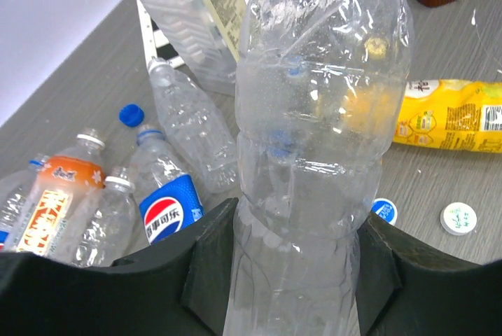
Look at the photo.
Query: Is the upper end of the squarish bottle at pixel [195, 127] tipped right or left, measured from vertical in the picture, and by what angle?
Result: left by 31°
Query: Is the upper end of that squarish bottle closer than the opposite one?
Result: nope
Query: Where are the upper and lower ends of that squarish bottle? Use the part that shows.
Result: [153, 59] and [231, 187]
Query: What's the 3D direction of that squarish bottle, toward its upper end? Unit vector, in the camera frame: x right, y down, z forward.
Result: x=-0.48, y=-0.72, z=0.51
